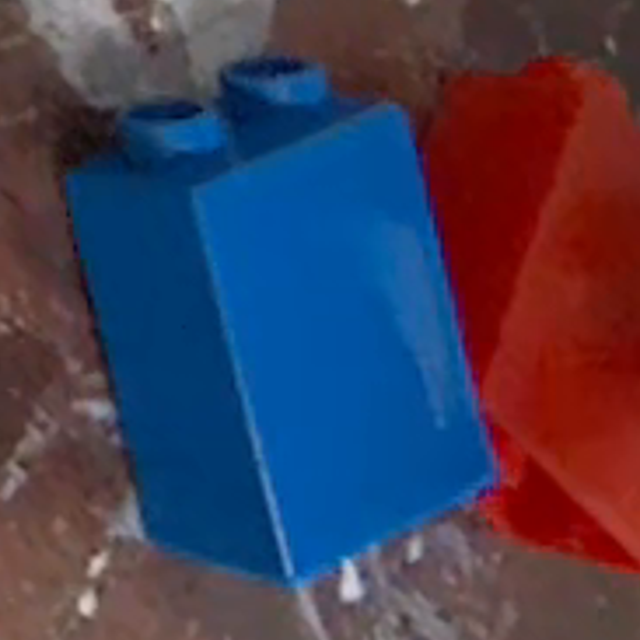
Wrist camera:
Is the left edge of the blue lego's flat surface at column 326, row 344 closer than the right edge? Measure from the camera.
Yes.
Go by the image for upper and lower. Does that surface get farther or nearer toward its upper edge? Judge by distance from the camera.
Nearer.
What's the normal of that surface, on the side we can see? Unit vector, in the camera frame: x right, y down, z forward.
x=0.79, y=0.10, z=-0.60
